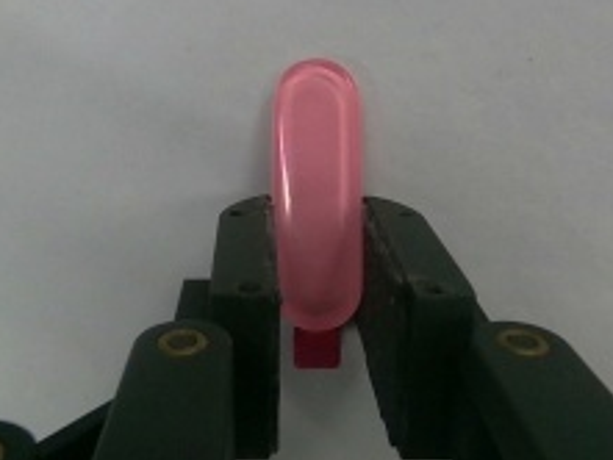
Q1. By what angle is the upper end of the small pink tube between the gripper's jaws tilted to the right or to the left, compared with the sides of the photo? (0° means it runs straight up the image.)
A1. 2° left

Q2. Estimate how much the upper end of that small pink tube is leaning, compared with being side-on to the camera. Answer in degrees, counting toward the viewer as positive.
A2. 6

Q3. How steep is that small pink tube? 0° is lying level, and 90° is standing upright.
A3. 1°

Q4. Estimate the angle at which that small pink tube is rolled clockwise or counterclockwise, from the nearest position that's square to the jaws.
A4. 3° CCW

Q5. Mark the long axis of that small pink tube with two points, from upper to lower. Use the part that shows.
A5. (313, 60) and (321, 333)

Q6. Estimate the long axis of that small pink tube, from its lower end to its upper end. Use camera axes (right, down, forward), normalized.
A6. [-0.03, -0.99, -0.16]

